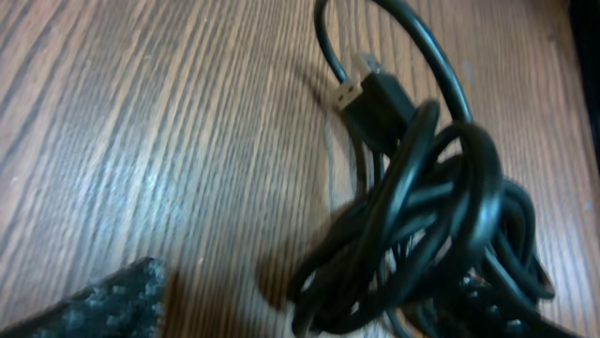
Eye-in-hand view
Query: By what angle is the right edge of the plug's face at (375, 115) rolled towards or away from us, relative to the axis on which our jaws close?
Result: 48° towards
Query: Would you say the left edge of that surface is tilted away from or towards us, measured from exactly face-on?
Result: away
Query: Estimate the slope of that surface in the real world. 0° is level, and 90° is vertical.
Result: 78°
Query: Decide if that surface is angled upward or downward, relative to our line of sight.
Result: down
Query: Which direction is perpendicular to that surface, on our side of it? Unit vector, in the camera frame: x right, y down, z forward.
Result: x=-0.75, y=0.37, z=-0.55
